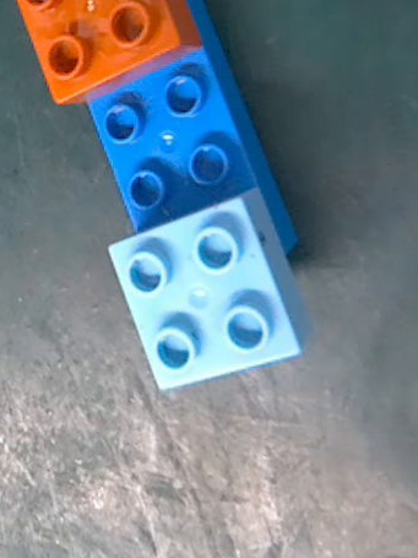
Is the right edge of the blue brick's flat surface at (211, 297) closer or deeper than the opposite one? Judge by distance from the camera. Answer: closer
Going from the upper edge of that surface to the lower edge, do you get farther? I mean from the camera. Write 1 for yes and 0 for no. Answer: 1
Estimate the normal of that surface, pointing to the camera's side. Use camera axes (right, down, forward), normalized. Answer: (-0.15, 0.13, -0.98)
